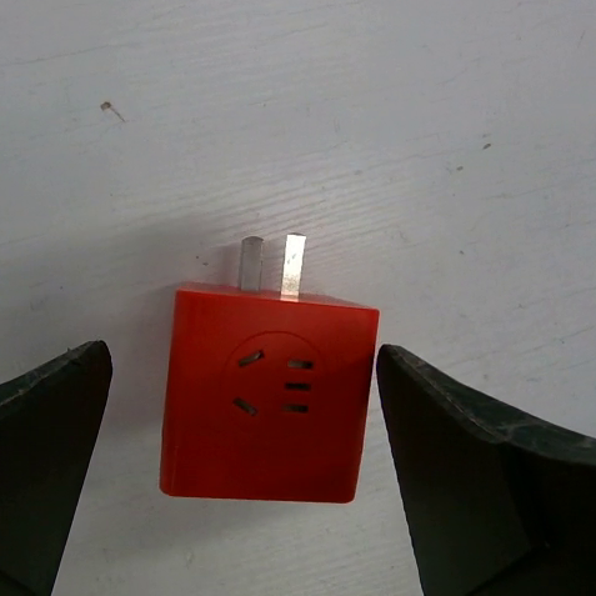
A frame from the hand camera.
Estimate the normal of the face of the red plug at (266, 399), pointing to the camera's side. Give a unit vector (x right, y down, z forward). (0.19, 0.08, -0.98)
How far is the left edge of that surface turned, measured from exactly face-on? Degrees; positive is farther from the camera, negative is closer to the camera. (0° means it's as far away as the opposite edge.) -8
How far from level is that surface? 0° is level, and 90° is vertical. 1°
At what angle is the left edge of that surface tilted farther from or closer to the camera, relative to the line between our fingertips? closer to the camera by 7°
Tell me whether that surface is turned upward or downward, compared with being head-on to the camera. downward
